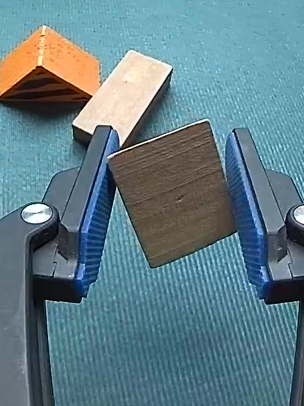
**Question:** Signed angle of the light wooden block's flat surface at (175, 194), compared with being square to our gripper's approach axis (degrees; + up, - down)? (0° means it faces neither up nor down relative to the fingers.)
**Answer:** 20

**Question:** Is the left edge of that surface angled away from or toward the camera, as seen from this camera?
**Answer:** toward

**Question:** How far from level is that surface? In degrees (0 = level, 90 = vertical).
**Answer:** 43 deg

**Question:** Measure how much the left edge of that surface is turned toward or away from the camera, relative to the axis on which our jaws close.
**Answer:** toward by 11 deg

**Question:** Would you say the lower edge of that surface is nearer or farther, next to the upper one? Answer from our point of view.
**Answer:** farther

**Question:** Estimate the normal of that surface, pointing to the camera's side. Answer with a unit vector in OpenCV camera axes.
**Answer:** (0.17, 0.34, -0.93)

